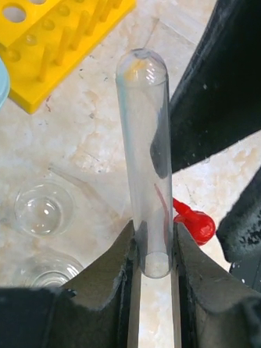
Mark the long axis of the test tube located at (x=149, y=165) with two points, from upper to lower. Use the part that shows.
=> (x=139, y=48) and (x=159, y=278)
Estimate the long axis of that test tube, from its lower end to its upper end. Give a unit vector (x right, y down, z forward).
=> (-0.10, -0.79, -0.60)
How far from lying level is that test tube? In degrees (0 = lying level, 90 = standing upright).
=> 45°.
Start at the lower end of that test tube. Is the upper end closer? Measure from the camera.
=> Yes.
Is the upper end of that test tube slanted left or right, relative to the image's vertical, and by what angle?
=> 5° left.
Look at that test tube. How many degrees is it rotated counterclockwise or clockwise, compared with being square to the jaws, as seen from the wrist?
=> 3° counterclockwise.
